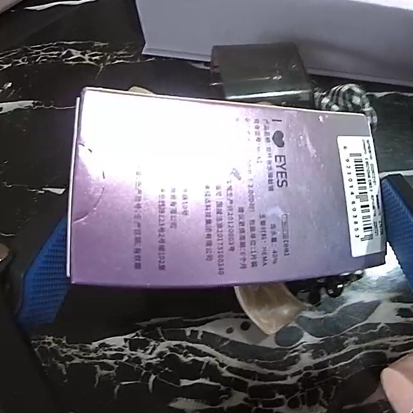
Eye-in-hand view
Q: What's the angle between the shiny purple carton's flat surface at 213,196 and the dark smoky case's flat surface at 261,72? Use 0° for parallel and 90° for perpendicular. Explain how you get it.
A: Normal (right, down, forward): [0.24, -0.10, -0.96]
Other normal: [0.06, -0.36, -0.93]
Result: 19 deg
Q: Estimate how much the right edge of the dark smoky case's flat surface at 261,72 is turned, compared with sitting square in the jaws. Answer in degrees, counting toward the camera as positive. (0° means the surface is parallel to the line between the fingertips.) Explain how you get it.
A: Normal (right, down, forward): [0.06, -0.36, -0.93]
Line between the fingertips: [1.00, 0.02, -0.06]
Result: -6
